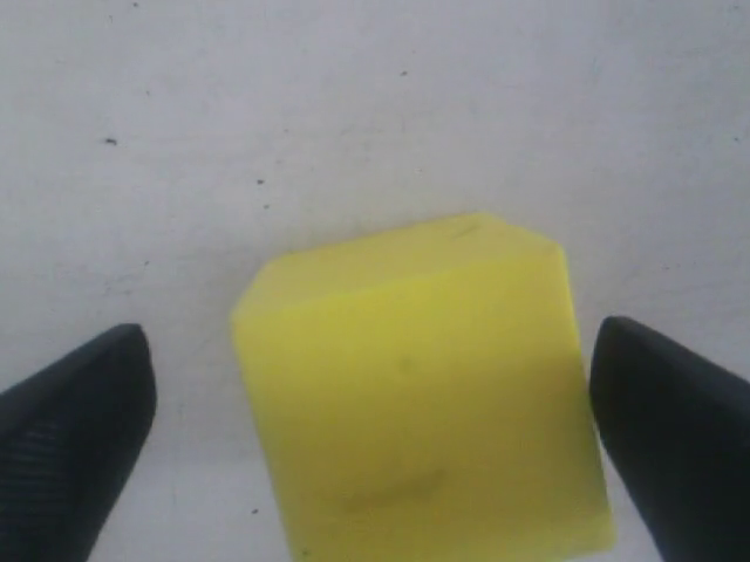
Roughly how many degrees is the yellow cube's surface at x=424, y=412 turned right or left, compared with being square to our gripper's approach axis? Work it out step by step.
Normal (right, down, forward): (0.07, 0.13, -0.99)
Fingers: (-0.03, -0.39, 0.92)
Result: right by 2°
